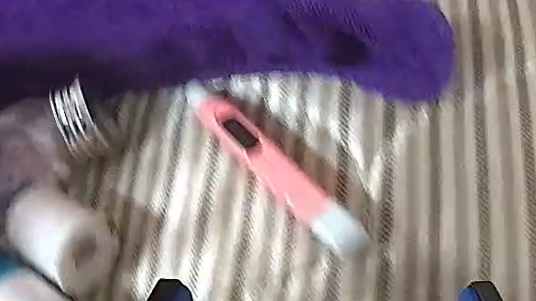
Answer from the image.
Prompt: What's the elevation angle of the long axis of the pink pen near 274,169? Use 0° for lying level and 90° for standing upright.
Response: 1 degree

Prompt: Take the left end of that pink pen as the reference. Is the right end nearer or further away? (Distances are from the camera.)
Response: Nearer

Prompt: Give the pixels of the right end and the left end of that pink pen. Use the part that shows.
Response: 361,251 and 188,85

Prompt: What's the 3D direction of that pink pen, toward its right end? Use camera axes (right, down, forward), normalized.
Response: [0.63, 0.59, -0.51]

